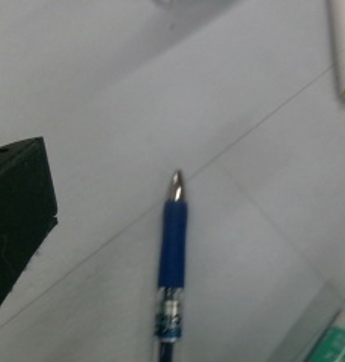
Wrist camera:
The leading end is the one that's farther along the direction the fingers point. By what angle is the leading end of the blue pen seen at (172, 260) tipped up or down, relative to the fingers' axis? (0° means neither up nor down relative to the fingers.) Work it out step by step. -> Ends: upper (177, 171); lower (167, 361)
Axis, lower to upper (right, down, forward): (0.05, -0.93, 0.37)
Fingers: (0.06, -0.30, 0.95)
Result: Up by 51 degrees
